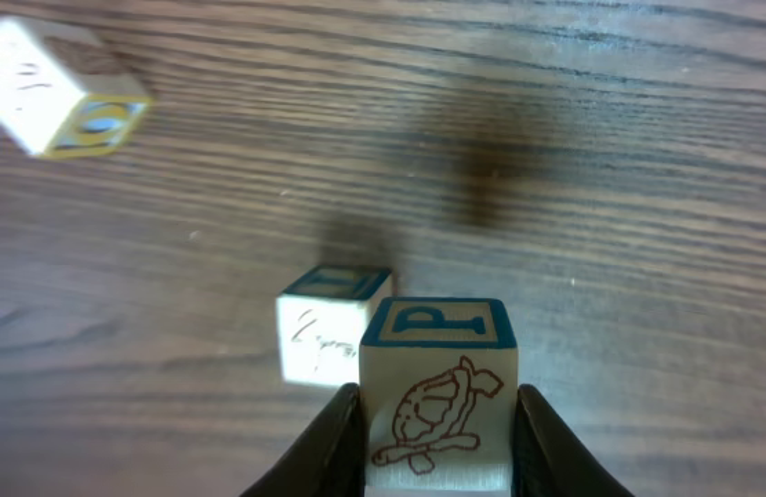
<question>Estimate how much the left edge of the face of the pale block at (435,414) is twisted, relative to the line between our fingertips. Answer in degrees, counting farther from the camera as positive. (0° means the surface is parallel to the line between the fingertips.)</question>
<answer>0</answer>
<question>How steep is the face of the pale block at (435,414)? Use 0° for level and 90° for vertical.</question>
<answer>18 degrees</answer>
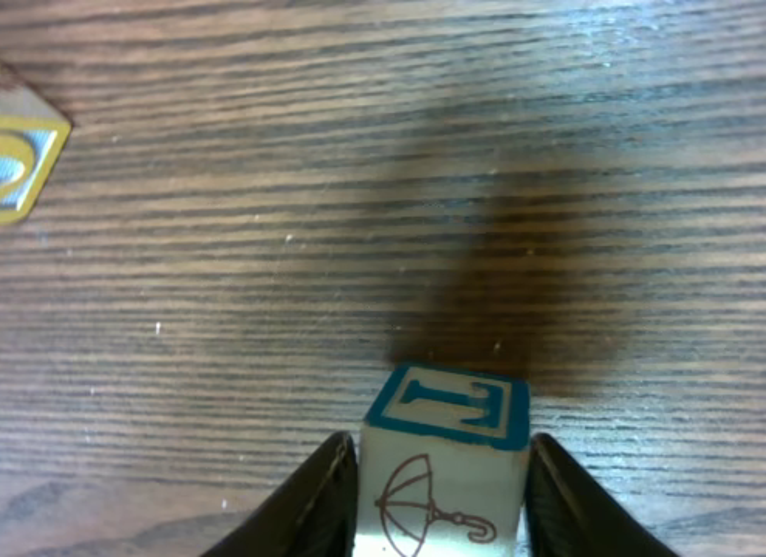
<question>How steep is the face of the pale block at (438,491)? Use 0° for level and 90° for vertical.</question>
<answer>10 degrees</answer>
